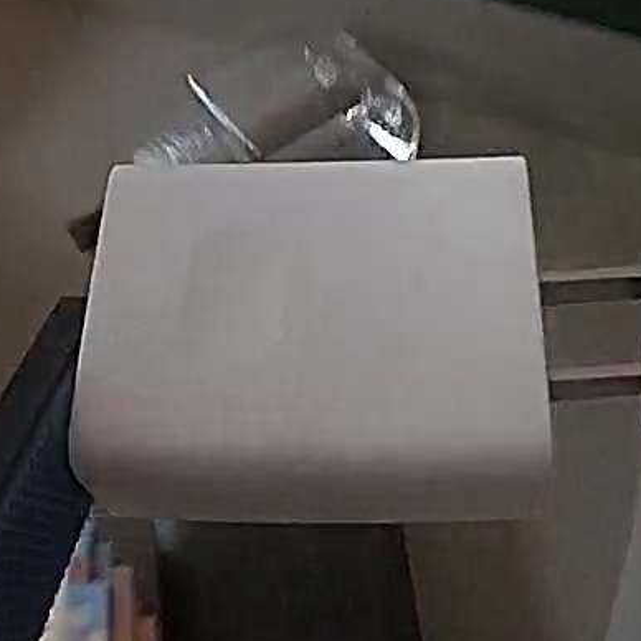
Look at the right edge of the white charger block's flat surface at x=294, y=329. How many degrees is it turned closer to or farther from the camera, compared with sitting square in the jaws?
3° closer
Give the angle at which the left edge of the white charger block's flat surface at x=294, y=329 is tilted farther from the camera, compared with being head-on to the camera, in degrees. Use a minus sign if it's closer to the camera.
7
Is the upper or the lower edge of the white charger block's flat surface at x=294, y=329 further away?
upper
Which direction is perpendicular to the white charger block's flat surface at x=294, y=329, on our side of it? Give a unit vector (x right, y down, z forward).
x=-0.09, y=-0.45, z=-0.89
